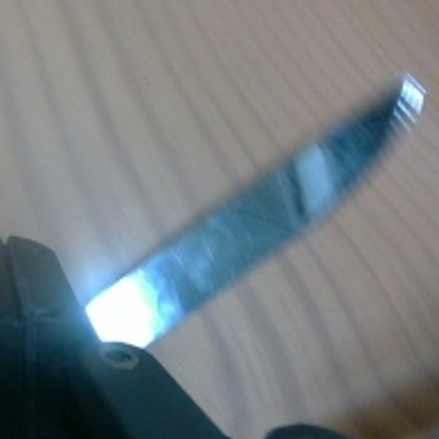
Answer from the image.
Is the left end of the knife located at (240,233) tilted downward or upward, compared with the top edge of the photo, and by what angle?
down by 37 degrees
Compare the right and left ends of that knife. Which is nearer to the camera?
left
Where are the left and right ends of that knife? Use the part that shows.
(101,339) and (430,89)
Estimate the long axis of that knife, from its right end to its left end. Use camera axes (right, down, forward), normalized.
x=-0.68, y=0.58, z=-0.44
